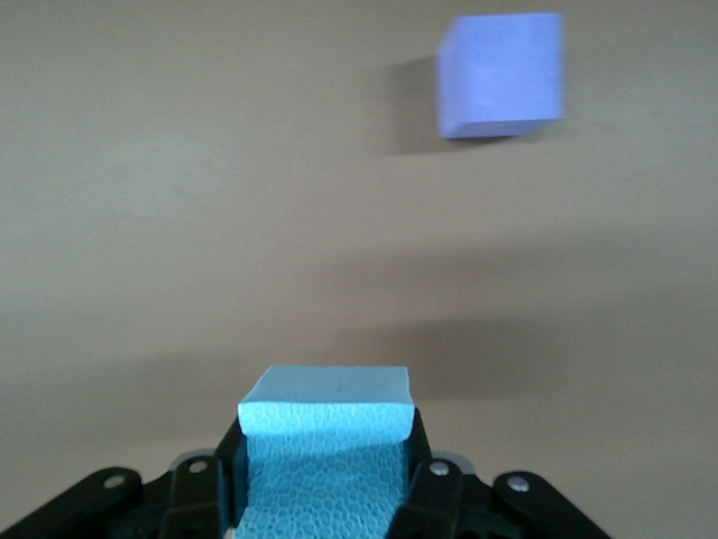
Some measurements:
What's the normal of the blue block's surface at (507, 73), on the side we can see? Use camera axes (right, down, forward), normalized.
[0.04, 0.15, -0.99]

